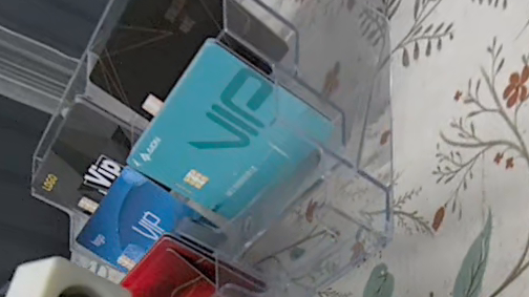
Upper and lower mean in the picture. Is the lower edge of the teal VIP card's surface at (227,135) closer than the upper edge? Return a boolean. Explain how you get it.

Normal (right, down, forward): x=-0.26, y=0.74, z=-0.62
Result: False

